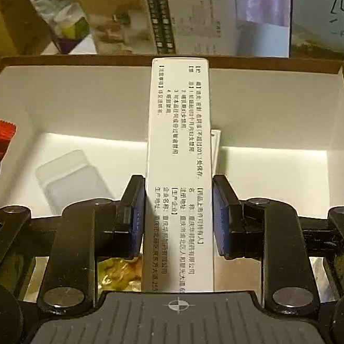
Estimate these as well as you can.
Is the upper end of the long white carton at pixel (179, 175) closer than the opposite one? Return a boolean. False
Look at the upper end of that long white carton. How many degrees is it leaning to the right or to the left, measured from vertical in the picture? 0 deg
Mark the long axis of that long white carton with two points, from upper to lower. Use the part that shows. (179, 57) and (179, 293)
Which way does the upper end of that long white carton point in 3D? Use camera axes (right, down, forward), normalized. [0.01, -0.93, 0.35]
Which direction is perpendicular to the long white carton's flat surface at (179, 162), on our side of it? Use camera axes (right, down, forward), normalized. [-0.01, -0.36, -0.93]
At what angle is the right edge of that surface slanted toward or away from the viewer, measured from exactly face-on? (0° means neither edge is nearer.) 0 deg
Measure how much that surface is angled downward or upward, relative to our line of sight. 23 deg up
